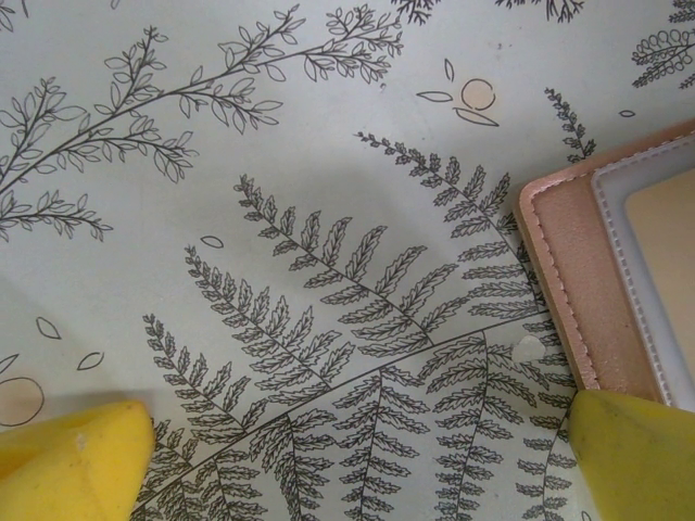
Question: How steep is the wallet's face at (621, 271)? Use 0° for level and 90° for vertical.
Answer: 3°

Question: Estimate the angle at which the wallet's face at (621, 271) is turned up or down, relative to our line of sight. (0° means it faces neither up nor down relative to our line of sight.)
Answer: 0°

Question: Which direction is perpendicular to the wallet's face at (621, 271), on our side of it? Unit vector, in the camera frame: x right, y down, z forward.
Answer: [-0.07, -0.03, -1.00]

